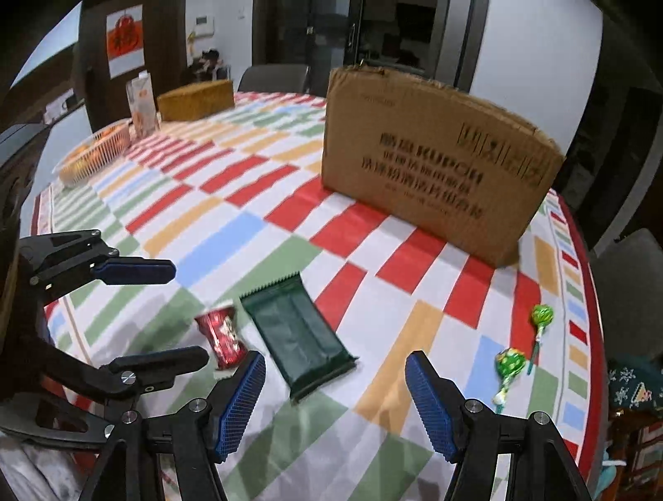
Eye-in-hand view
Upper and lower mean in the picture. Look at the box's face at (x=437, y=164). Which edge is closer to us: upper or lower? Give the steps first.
Normal (right, down, forward): (-0.54, 0.60, -0.59)
Result: Upper
